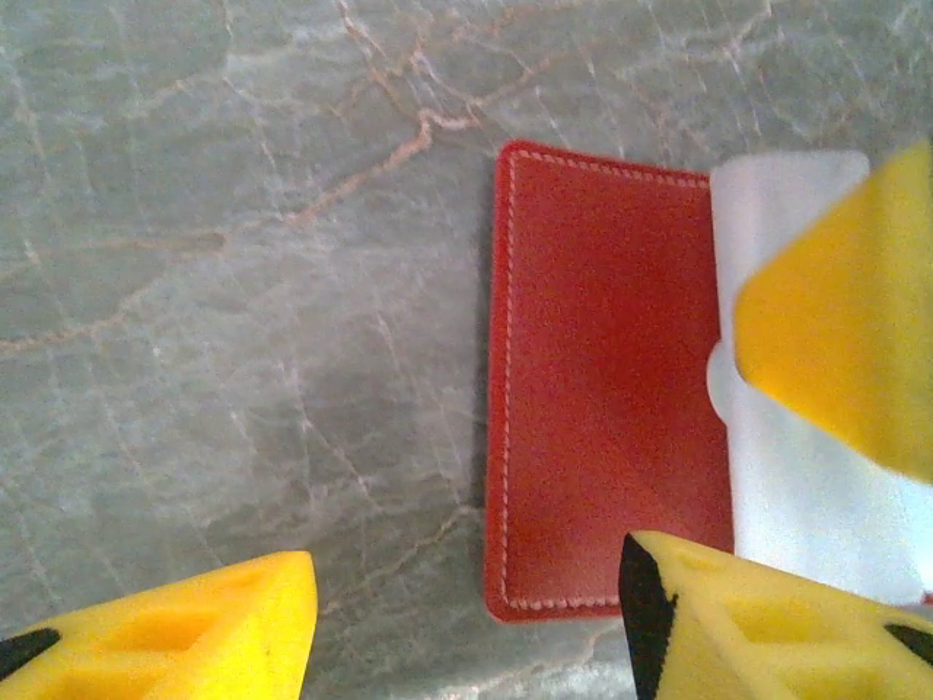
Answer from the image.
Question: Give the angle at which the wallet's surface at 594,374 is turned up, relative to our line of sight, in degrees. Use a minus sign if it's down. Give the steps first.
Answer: Normal (right, down, forward): x=0.17, y=-0.14, z=-0.98
Result: 6

